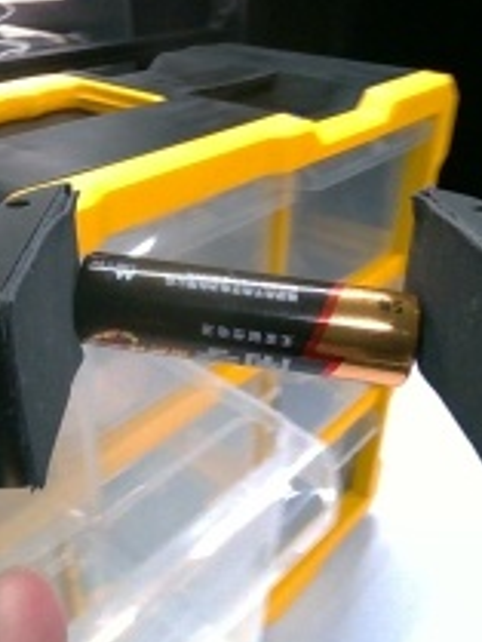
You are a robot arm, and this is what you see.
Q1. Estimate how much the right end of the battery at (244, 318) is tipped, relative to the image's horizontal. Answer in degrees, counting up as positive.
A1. -8

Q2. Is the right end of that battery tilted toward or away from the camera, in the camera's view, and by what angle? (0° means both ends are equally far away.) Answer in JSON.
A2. {"direction": "toward", "degrees": 1}

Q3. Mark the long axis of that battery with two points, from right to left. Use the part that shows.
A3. (418, 341) and (76, 295)

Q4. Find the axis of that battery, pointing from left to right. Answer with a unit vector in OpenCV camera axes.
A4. (0.99, 0.13, -0.03)

